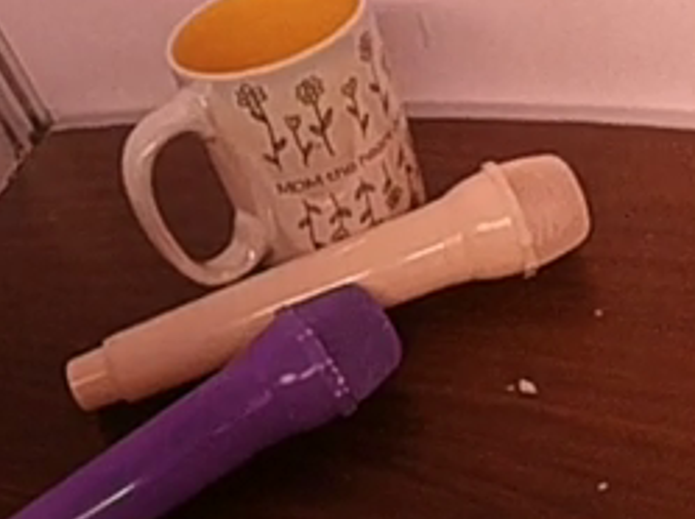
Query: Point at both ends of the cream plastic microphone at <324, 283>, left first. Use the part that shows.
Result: <67, 382> and <581, 191>
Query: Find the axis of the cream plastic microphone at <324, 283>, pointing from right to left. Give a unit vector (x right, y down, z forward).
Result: (-0.93, 0.35, 0.04)
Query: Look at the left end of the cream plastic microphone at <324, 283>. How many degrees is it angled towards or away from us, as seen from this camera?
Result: Away by 4°.
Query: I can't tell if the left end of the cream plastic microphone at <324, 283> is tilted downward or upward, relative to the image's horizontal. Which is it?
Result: Down.
